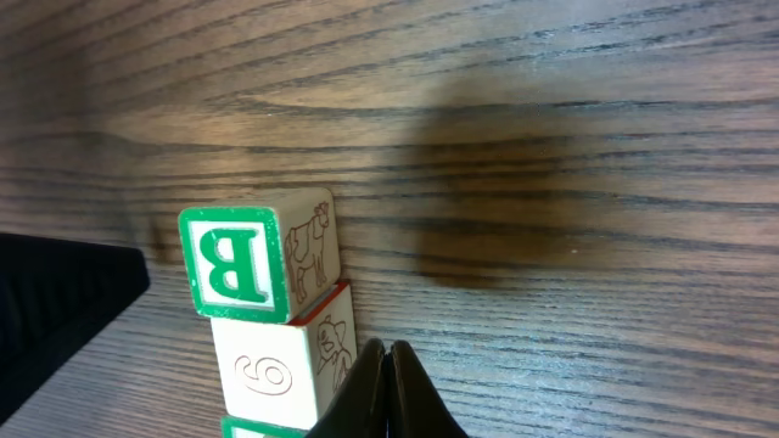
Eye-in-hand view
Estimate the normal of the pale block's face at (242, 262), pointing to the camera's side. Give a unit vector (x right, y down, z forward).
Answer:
x=-0.28, y=0.22, z=-0.93
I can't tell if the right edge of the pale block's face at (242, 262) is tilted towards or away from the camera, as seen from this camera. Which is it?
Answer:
towards
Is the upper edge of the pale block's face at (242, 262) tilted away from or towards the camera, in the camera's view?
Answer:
towards
